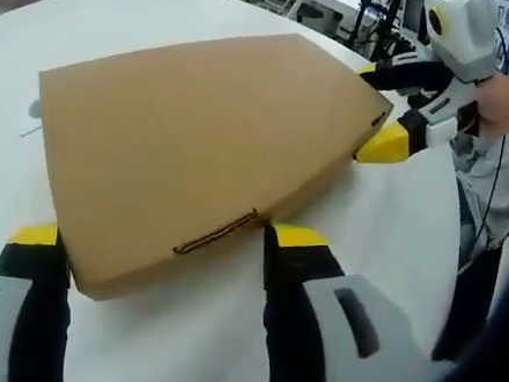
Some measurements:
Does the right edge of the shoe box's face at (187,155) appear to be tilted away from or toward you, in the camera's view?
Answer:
Away
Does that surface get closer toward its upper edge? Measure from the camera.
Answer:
No
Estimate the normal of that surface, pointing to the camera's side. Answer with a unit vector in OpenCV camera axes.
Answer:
(0.33, -0.48, -0.81)
